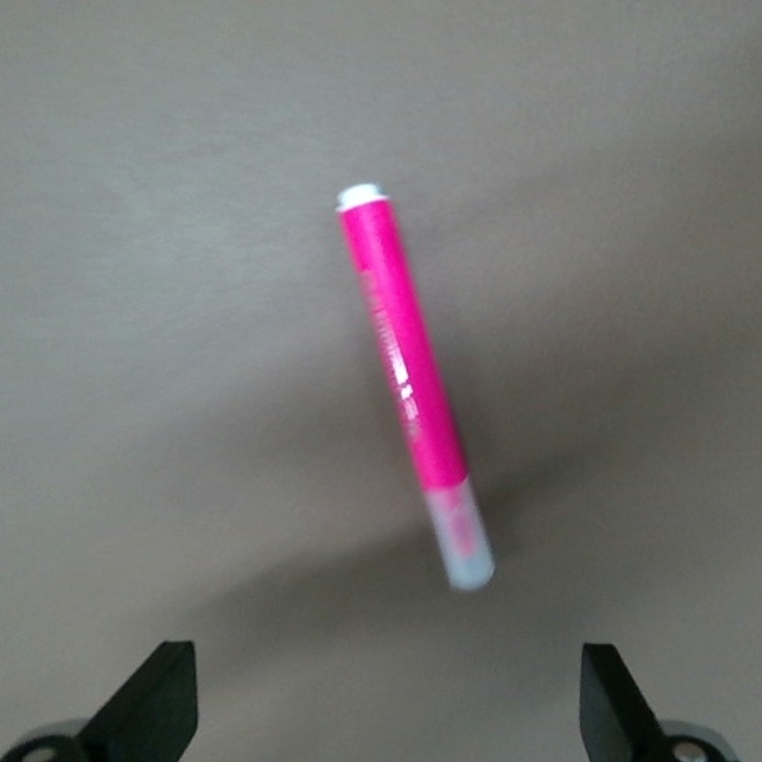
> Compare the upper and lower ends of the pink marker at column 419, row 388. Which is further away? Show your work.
Ends: upper column 359, row 185; lower column 477, row 587
Axis, lower to upper (right, down, forward): (-0.29, -0.94, -0.18)
Result: the lower end
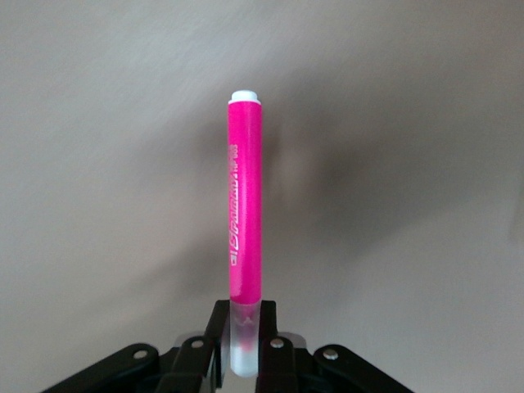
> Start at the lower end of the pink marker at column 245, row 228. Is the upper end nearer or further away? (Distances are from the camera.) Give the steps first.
Ends: upper column 246, row 90; lower column 244, row 376
Axis, lower to upper (right, down, forward): (0.01, -0.99, -0.11)
Result: nearer
